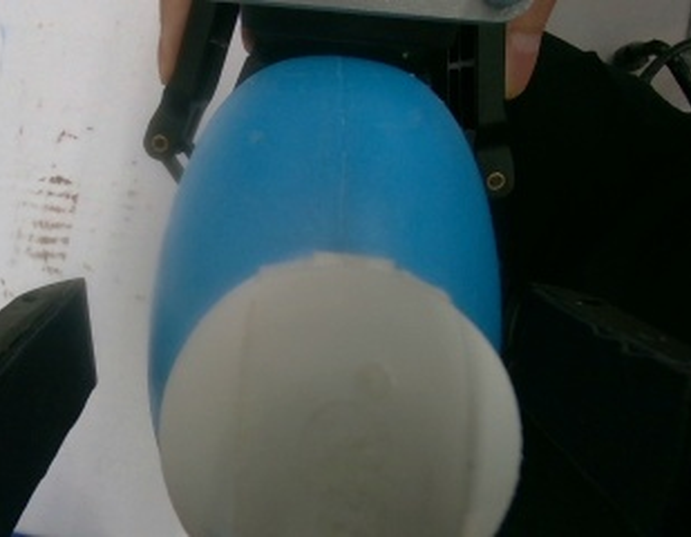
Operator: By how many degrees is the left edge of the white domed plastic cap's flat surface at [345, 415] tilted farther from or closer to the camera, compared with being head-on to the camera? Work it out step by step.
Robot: Normal (right, down, forward): x=0.13, y=0.05, z=-0.99
Result: closer to the camera by 7 degrees
